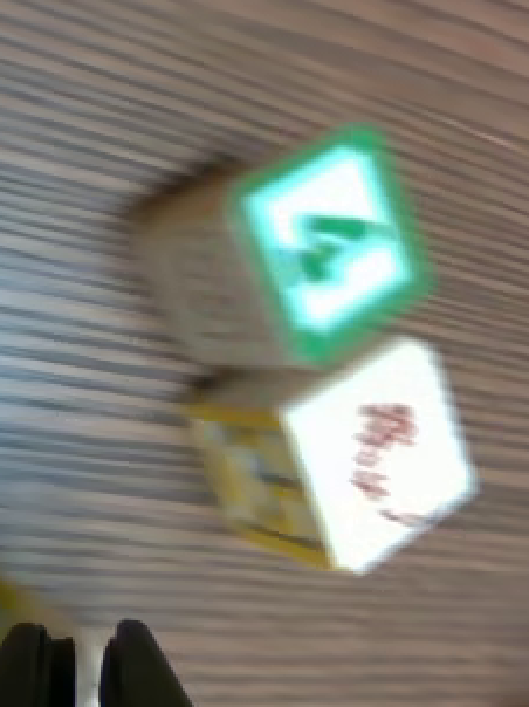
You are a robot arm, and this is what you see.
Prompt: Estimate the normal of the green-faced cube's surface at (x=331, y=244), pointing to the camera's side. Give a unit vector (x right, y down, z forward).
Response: (0.59, -0.03, -0.80)

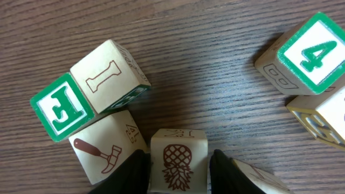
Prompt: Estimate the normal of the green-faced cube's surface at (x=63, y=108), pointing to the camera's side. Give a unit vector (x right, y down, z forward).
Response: (-0.11, 0.01, -0.99)

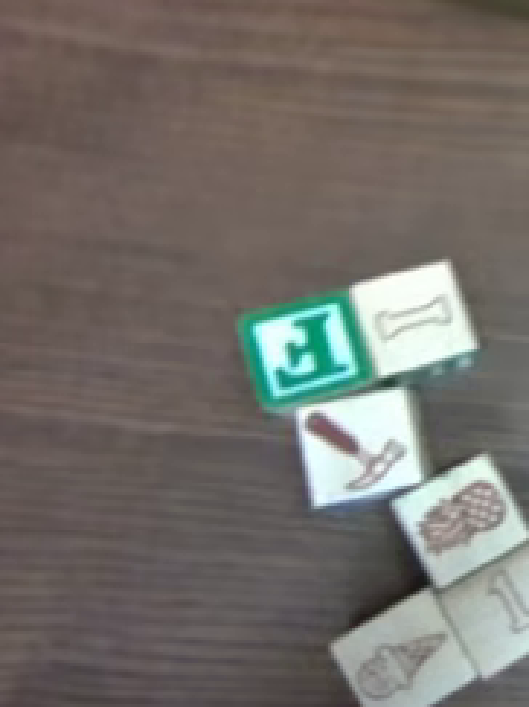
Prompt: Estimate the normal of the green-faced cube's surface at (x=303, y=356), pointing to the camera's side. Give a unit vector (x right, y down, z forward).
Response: (-0.22, -0.15, -0.96)

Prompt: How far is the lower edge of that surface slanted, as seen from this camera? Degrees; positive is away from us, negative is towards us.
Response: -8

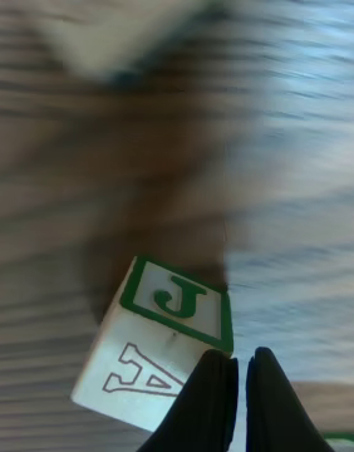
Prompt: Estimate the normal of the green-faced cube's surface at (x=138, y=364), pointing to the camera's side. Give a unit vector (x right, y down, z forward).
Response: (-0.12, 0.13, -0.98)

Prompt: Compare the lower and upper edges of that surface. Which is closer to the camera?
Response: upper

